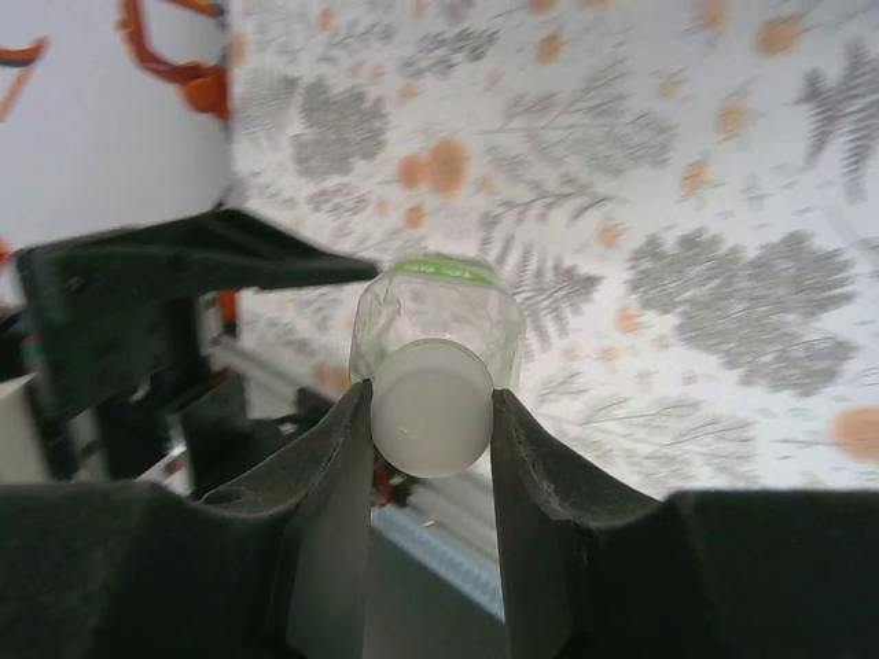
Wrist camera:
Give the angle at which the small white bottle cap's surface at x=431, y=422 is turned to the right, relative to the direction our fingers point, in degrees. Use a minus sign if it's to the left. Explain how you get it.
Normal (right, down, forward): [-0.01, 0.23, -0.97]
Fingers: [0.01, -0.77, 0.64]
Result: 0

